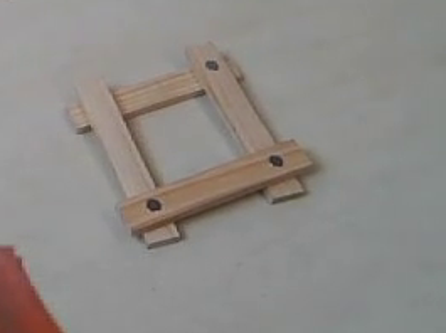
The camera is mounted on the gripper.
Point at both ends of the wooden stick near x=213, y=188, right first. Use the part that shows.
x=307, y=153 and x=124, y=222

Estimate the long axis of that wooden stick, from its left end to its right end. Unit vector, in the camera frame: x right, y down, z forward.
(0.82, -0.33, 0.47)

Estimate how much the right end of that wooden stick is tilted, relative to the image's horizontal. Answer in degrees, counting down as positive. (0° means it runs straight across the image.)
-21

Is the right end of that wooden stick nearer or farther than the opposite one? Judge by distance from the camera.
farther

